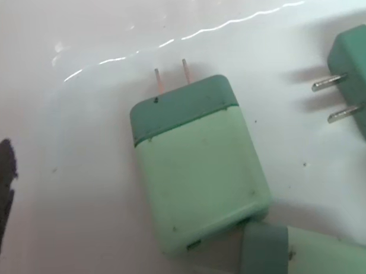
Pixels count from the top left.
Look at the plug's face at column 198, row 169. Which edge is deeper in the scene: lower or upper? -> upper
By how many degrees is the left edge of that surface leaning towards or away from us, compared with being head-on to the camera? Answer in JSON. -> {"direction": "away", "degrees": 4}
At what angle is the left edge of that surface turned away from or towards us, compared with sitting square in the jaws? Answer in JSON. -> {"direction": "away", "degrees": 2}
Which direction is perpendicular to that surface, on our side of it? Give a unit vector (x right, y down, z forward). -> (-0.10, -0.25, -0.96)
